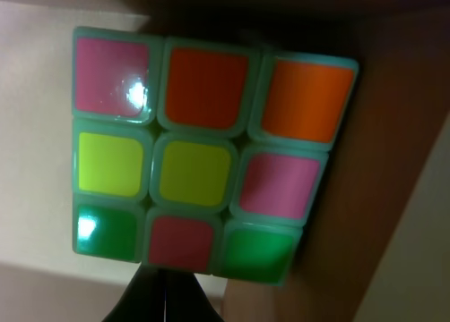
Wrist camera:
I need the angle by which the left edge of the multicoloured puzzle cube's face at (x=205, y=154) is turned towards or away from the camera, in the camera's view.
2° towards
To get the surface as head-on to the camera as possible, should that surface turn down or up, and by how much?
turn it 19° up
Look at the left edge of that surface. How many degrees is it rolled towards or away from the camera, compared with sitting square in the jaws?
6° away
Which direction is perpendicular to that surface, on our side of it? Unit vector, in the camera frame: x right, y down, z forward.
x=0.10, y=0.34, z=-0.93
